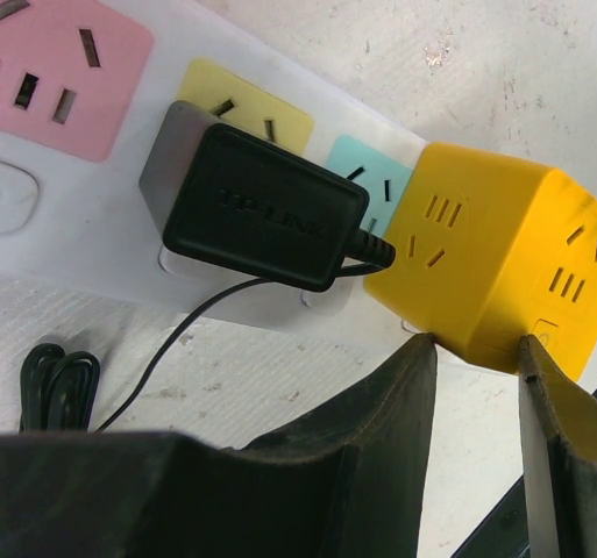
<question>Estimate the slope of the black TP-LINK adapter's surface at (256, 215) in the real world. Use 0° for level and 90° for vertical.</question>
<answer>3°</answer>
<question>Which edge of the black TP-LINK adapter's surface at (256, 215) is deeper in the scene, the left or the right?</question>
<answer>The right edge</answer>
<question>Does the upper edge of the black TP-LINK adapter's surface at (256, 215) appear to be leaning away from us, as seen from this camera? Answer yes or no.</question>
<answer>No</answer>
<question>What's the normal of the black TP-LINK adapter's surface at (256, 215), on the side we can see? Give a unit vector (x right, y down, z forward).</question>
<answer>x=0.30, y=0.31, z=-0.90</answer>
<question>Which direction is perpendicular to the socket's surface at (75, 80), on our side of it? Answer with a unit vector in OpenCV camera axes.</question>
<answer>x=0.35, y=0.30, z=-0.89</answer>
